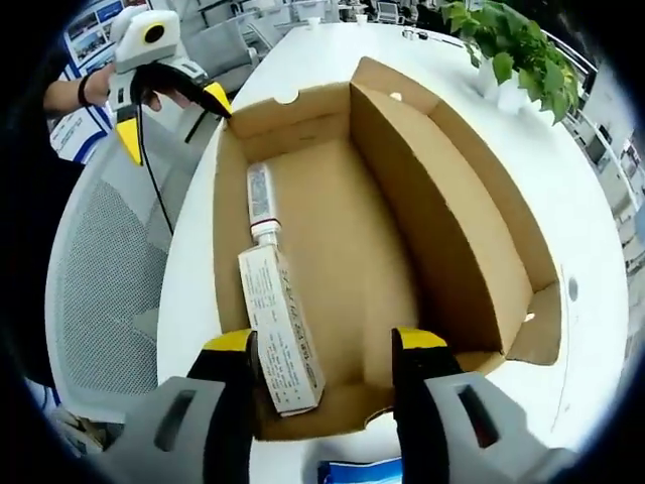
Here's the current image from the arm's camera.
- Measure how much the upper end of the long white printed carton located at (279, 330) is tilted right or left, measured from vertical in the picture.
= Left by 16 degrees.
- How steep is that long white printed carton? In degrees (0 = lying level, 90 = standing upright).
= 0 degrees.
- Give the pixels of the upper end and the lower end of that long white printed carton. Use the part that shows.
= (258, 246) and (307, 411)
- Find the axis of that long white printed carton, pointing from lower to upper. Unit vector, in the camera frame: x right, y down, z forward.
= x=-0.31, y=-0.86, z=0.41
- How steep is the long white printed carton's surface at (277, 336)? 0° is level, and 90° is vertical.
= 5 degrees.
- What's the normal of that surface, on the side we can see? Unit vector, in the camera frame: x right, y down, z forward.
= x=-0.03, y=-0.43, z=-0.90
